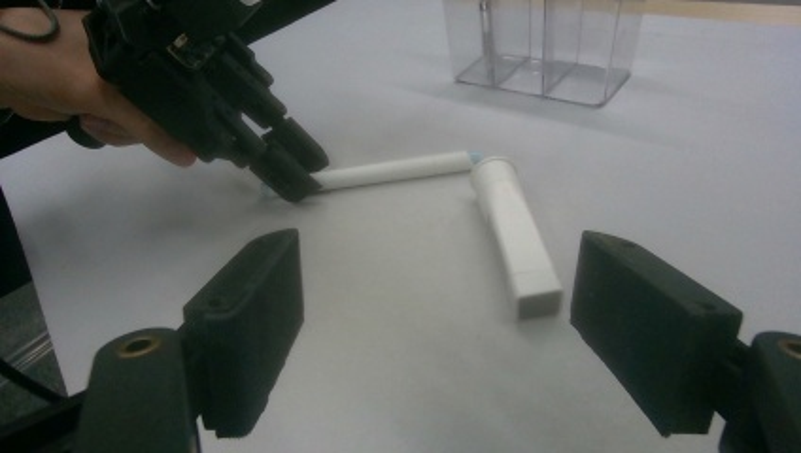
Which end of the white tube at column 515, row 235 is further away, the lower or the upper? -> upper
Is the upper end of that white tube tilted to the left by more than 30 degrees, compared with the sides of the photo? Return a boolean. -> false
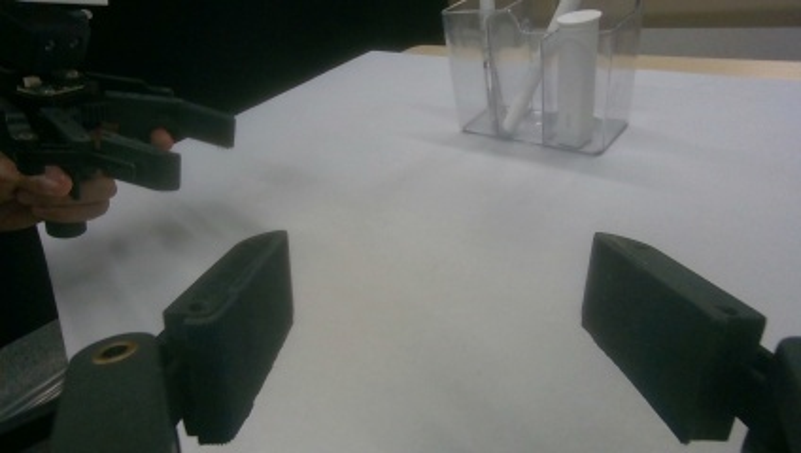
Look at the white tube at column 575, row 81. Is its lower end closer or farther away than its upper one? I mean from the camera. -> farther away
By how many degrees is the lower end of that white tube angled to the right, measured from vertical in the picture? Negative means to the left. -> -3
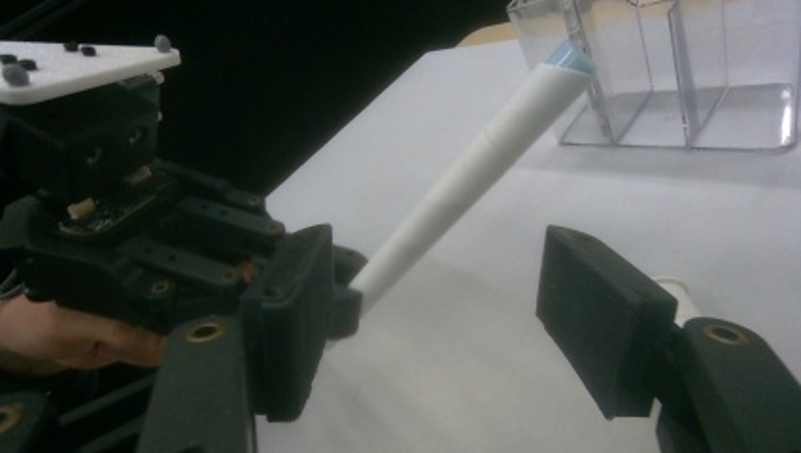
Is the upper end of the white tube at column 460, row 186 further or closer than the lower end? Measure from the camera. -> closer
